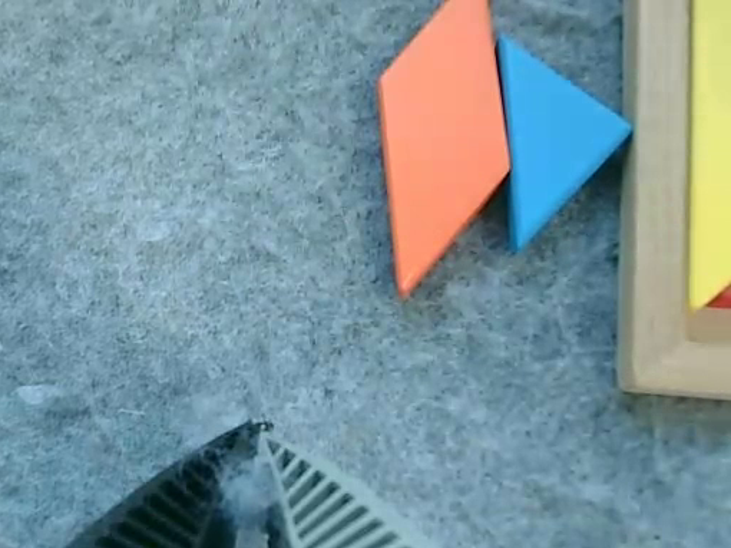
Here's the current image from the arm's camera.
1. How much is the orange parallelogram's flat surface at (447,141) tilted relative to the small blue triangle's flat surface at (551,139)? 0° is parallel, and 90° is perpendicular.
1°
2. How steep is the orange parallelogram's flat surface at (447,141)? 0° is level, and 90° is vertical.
1°
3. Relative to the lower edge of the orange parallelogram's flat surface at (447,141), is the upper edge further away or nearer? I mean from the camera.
Further away
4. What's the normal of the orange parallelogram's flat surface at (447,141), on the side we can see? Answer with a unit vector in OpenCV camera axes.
x=-0.04, y=-0.28, z=-0.96
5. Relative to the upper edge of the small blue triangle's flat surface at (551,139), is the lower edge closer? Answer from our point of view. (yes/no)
Yes
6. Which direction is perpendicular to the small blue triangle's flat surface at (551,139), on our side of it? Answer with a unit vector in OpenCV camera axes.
x=-0.03, y=-0.27, z=-0.96
